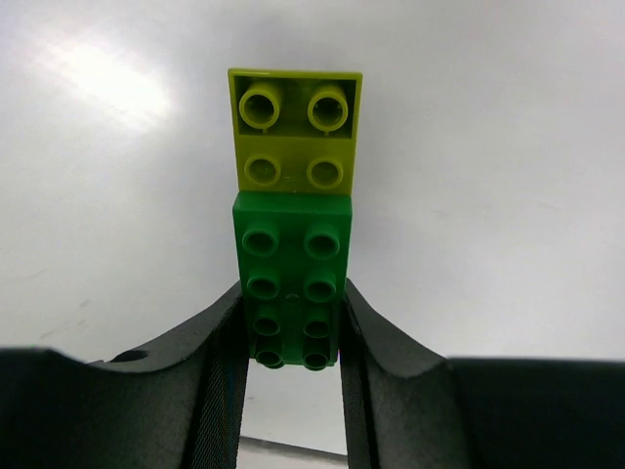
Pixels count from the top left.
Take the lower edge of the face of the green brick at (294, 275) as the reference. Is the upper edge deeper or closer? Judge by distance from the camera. closer
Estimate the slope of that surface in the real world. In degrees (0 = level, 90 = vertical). 10 degrees
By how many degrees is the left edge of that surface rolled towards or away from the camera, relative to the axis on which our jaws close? towards the camera by 1 degree
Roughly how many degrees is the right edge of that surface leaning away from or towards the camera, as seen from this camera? towards the camera by 3 degrees
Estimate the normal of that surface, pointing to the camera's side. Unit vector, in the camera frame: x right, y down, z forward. [0.00, 0.53, -0.85]
